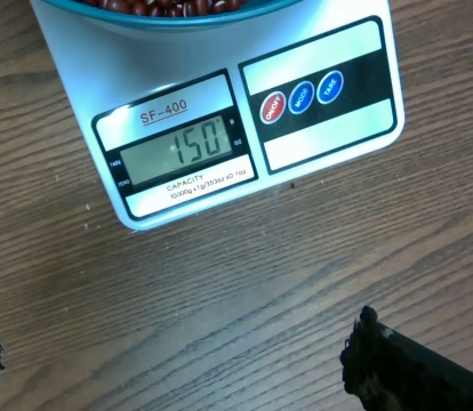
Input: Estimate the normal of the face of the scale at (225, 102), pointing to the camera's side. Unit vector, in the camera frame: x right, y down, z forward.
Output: x=0.19, y=0.29, z=-0.94
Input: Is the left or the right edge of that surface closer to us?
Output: the left edge
